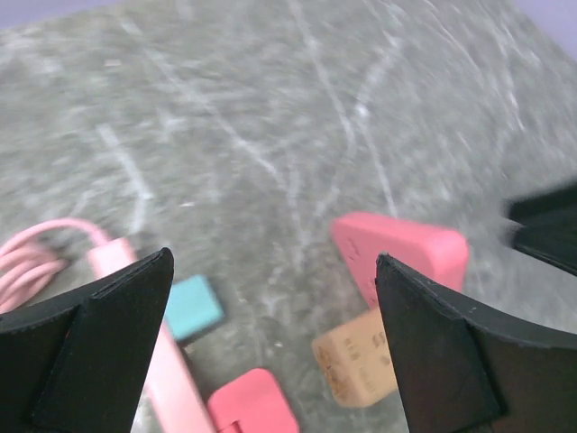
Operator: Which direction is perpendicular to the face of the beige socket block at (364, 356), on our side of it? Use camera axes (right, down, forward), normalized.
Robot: (0.15, -0.48, -0.87)
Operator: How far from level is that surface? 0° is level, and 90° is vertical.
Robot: 5°
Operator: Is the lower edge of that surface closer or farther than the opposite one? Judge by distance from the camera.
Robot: closer
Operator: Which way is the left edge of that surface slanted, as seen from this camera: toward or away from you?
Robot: toward
